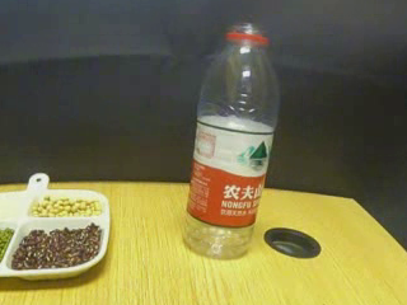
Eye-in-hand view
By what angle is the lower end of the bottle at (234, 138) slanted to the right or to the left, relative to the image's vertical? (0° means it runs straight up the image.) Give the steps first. Ends: lower (213, 257); upper (248, 23)
Result: left by 9°
